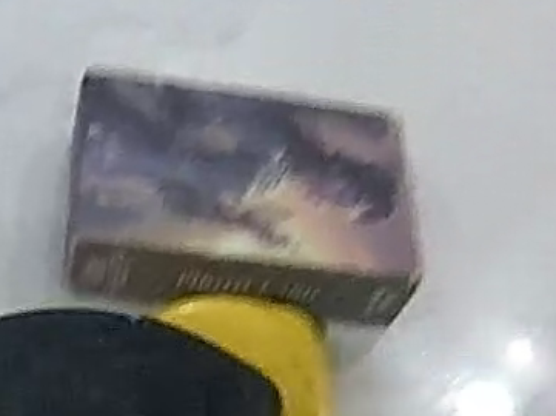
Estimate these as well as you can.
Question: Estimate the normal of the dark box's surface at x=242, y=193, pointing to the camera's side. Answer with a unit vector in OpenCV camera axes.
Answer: [0.25, -0.61, -0.76]

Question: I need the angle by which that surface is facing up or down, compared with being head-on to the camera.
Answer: 39° up

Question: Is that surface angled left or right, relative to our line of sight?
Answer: right

